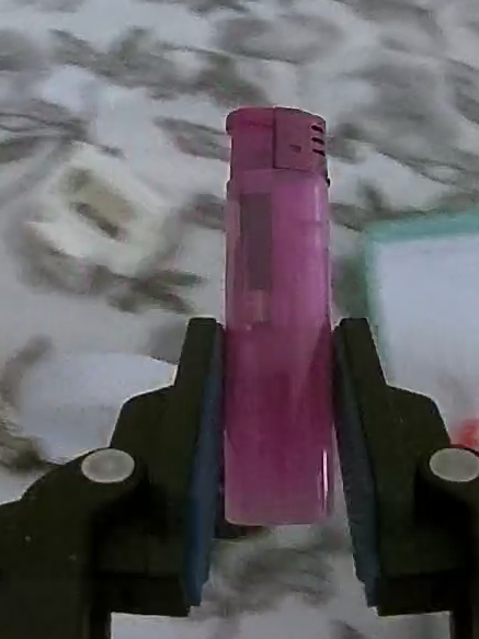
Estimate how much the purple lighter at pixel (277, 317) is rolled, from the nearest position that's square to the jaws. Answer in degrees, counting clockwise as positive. -1
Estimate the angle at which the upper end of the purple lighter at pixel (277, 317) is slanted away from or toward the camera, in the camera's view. Away from the camera by 9 degrees
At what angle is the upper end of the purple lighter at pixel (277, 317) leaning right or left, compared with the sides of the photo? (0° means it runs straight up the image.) Left by 1 degree
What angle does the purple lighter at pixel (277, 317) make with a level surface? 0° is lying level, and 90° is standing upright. 16 degrees
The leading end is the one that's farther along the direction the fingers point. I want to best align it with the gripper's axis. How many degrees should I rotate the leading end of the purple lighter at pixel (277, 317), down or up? Turn it down by 54 degrees
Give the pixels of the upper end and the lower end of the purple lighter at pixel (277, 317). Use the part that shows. (274, 107) and (280, 524)
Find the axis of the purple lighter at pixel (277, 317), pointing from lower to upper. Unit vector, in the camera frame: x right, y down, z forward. (0.00, -0.99, 0.14)
